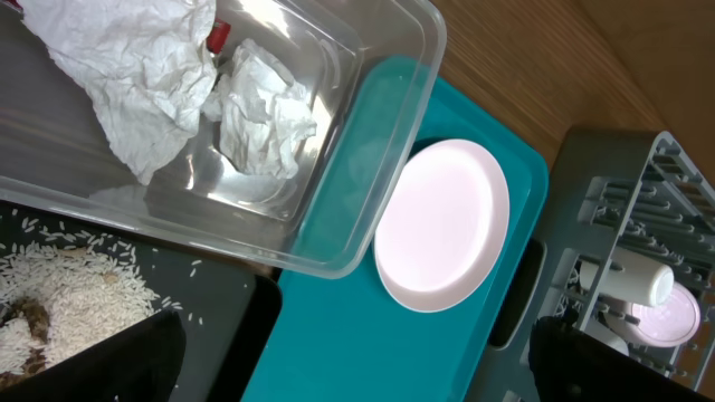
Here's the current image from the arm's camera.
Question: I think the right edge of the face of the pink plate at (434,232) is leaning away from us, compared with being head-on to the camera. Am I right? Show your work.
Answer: Normal (right, down, forward): (0.48, 0.19, -0.85)
Result: Yes.

